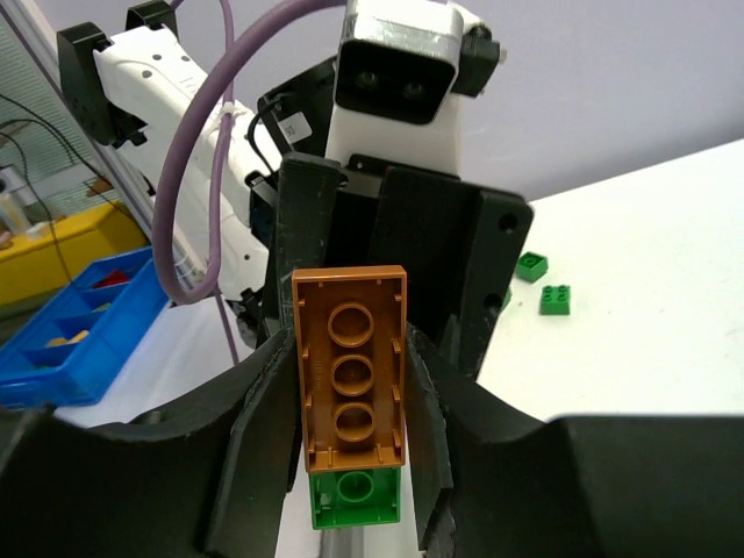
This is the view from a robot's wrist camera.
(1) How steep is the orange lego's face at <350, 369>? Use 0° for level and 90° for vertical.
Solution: 73 degrees.
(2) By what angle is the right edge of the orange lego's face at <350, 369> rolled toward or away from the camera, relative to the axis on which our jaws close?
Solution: Away by 2 degrees.
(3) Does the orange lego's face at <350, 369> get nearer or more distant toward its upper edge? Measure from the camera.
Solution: Nearer.
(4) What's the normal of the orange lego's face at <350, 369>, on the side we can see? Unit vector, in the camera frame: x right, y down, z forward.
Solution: [0.04, 0.26, -0.96]
